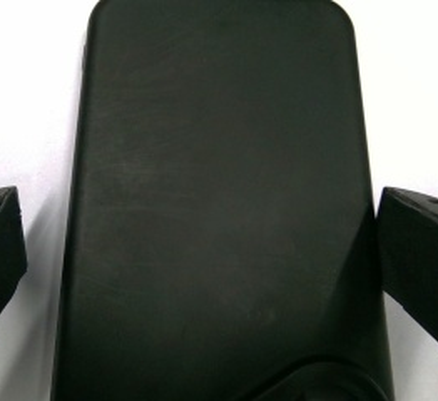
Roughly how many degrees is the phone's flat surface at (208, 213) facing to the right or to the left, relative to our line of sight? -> to the right by 7 degrees
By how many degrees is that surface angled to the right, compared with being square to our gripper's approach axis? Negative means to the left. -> 1
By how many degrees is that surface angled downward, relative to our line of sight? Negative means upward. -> -13
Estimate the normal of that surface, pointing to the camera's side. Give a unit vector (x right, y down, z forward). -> (0.14, -0.25, -0.96)
